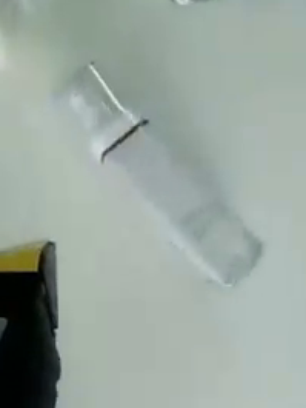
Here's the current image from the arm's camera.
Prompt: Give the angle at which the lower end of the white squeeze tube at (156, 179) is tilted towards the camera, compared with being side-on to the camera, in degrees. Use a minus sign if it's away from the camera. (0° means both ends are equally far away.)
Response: 6

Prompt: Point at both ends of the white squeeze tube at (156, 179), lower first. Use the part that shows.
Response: (248, 273) and (69, 78)

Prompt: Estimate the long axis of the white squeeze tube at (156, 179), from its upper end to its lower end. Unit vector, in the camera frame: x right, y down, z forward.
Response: [0.67, 0.74, -0.04]

